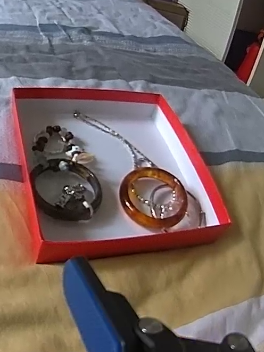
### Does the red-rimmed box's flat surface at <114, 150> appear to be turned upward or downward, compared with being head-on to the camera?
Up.

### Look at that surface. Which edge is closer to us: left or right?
Left.

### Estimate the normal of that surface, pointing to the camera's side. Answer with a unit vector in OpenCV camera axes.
(0.35, -0.65, -0.67)

